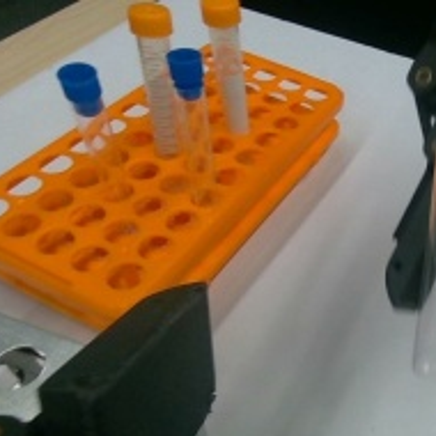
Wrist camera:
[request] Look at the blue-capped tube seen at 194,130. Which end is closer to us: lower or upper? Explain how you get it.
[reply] Ends: upper 185,49; lower 203,205
Axis, lower to upper (right, down, forward): [-0.06, -0.75, -0.66]
Result: upper
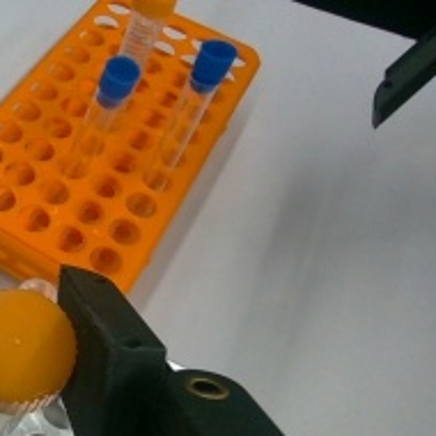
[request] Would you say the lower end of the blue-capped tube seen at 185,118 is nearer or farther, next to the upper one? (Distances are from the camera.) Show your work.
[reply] Ends: lower 150,187; upper 224,42
Axis, upper to lower (right, down, forward): [-0.40, 0.60, 0.70]
Result: farther
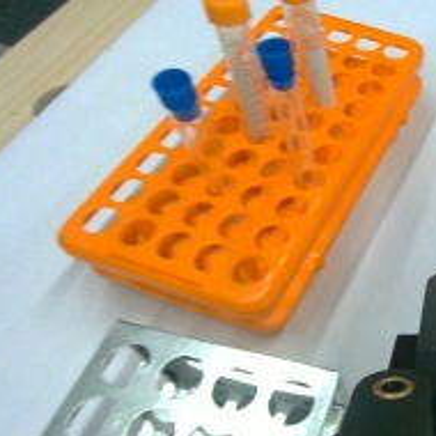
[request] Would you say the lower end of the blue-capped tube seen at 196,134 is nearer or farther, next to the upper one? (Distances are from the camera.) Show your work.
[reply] Ends: lower 225,193; upper 165,70
Axis, upper to lower (right, down, forward): [0.20, 0.39, 0.90]
Result: farther
